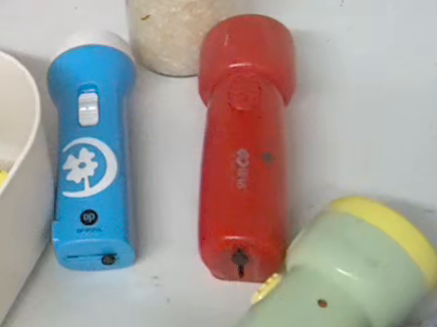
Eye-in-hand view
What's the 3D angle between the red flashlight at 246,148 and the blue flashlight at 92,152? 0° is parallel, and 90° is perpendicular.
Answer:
9 degrees
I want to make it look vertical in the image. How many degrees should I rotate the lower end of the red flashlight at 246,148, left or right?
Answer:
Turn it 2 degrees right
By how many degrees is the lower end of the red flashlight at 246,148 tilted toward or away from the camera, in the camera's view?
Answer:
38 degrees toward
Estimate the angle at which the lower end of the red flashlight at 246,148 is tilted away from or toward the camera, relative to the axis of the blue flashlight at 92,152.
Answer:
4 degrees toward
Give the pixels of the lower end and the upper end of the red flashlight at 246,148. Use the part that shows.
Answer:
241,280 and 251,14
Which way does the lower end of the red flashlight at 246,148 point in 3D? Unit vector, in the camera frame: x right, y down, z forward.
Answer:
x=-0.05, y=0.81, z=-0.58
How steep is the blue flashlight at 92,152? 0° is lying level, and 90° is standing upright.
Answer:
7 degrees
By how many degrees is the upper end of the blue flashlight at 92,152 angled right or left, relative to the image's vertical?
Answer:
0 degrees
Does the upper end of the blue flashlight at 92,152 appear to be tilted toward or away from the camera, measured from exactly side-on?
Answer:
Away
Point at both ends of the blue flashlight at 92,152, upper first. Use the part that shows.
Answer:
93,33 and 92,270
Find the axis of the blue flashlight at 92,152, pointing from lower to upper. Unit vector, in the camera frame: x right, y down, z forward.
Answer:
x=-0.09, y=-0.84, z=0.53
